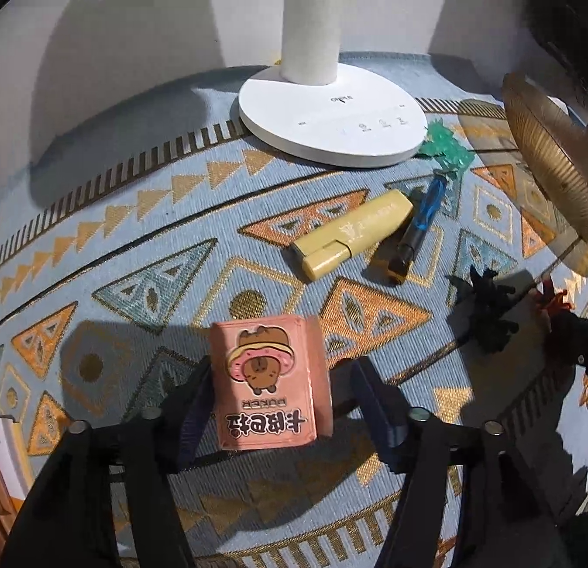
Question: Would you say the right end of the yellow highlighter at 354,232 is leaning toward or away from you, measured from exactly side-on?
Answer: Away from me

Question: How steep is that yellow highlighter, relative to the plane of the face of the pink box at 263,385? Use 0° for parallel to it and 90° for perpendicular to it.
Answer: 4 deg

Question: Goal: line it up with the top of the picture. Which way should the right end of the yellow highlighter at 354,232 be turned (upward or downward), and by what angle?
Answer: Turn it downward by 31 deg

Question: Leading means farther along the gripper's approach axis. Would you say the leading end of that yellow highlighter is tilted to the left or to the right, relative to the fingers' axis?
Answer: To the right

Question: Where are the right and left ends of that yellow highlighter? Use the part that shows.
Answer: 409,200 and 300,265

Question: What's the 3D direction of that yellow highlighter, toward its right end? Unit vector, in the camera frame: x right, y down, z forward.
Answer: (0.83, -0.52, 0.22)

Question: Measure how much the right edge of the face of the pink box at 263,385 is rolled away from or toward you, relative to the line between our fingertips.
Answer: Toward me by 3 deg

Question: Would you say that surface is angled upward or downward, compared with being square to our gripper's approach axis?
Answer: Upward

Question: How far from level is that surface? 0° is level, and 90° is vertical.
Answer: 5 deg

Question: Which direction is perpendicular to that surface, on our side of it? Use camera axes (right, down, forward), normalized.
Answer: (0.00, -0.28, -0.96)

